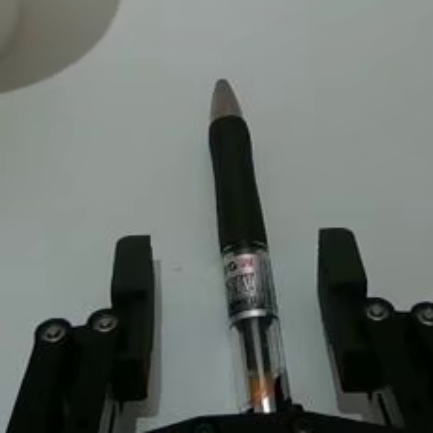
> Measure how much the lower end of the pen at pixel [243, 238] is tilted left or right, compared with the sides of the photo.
8 deg right
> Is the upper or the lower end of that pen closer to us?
Lower
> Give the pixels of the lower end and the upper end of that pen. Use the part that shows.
[267, 413] and [221, 80]
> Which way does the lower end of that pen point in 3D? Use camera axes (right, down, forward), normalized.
x=0.11, y=0.89, z=-0.45
